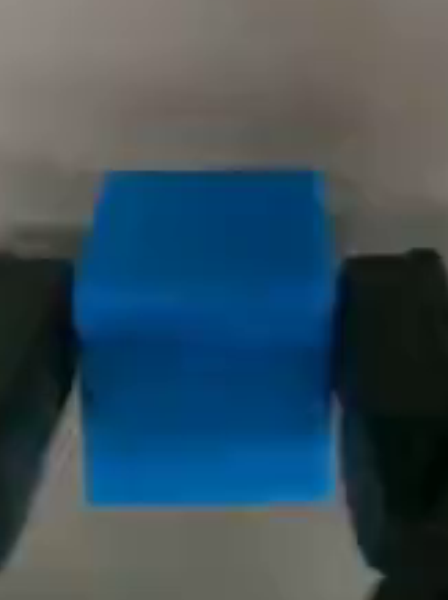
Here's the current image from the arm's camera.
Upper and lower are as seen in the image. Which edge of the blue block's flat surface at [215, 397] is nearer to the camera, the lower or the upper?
The upper edge.

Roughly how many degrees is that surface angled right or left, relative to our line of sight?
2 deg left.

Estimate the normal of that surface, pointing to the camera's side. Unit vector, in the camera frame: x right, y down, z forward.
(-0.03, 0.61, -0.79)

